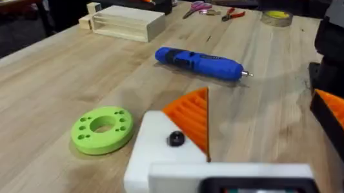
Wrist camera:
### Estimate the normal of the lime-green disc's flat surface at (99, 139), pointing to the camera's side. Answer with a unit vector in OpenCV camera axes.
x=-0.04, y=-0.79, z=-0.62

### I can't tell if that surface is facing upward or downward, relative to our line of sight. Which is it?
Upward.

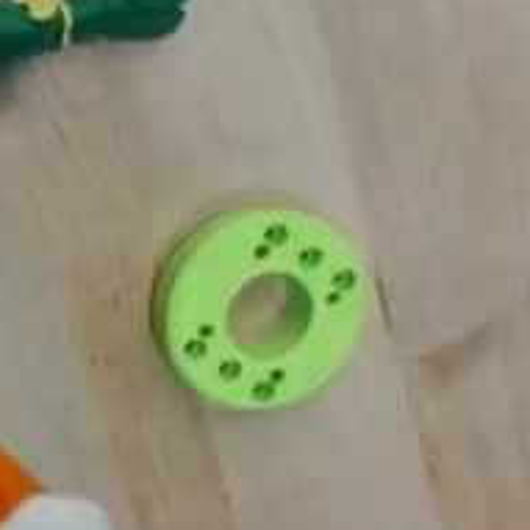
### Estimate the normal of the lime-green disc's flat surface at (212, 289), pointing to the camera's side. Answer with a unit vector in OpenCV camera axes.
x=0.46, y=0.19, z=-0.87

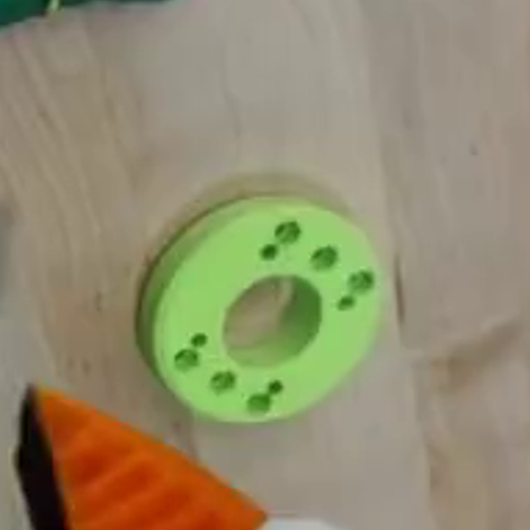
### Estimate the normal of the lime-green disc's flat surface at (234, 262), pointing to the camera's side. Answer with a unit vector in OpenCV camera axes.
x=0.46, y=0.31, z=-0.83

